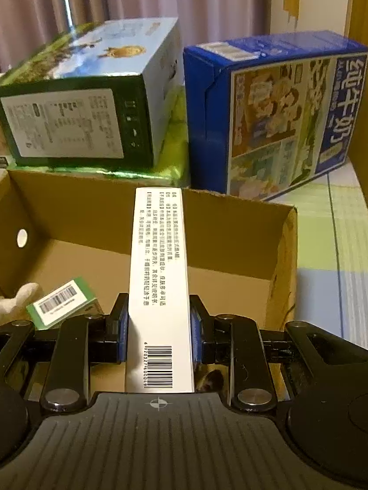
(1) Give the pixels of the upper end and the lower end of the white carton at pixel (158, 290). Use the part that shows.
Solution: (158, 187) and (158, 393)
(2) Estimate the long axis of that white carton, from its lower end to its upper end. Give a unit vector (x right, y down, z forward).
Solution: (-0.05, -0.78, 0.62)
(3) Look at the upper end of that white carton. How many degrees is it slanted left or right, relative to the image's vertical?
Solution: 0°
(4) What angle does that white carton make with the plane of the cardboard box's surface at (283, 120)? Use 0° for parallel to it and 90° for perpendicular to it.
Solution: 64°
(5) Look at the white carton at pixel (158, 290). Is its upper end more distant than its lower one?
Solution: yes
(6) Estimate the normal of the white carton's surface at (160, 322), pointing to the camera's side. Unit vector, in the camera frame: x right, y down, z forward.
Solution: (0.05, -0.61, -0.79)
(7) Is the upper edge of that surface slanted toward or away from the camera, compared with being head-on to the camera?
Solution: away
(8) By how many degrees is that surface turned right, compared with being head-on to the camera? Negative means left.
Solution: 0
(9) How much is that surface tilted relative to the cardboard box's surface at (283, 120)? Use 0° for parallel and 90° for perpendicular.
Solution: 86°
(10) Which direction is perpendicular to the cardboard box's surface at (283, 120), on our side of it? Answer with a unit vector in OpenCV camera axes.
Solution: (0.48, 0.66, -0.58)
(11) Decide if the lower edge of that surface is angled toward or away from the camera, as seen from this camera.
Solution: away
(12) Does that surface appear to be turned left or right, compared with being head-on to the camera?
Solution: right
